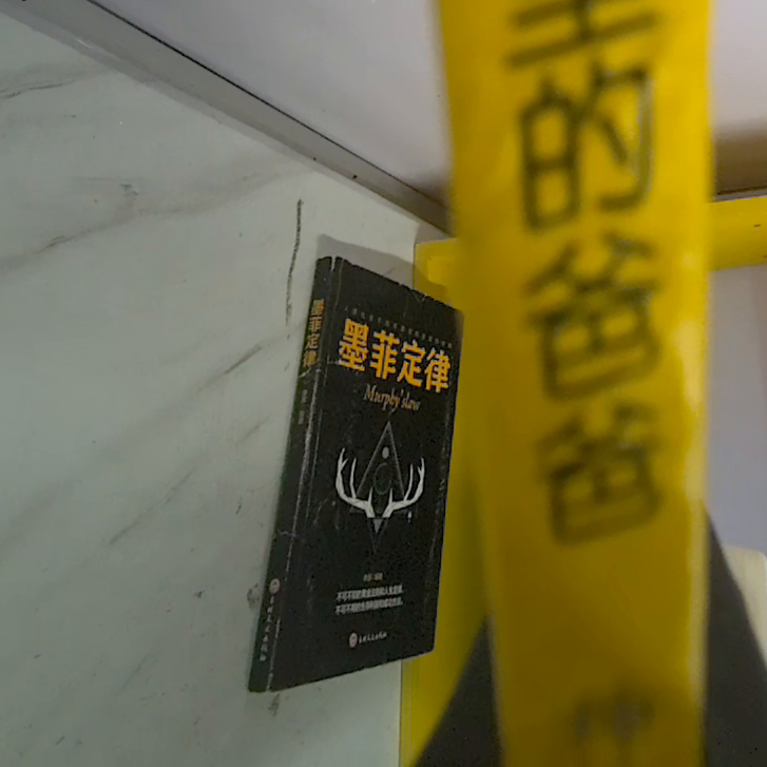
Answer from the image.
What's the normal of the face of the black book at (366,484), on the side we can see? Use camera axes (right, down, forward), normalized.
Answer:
(0.78, -0.03, -0.62)
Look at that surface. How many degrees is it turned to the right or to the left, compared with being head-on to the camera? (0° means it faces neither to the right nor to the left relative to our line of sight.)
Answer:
Right by 51 degrees
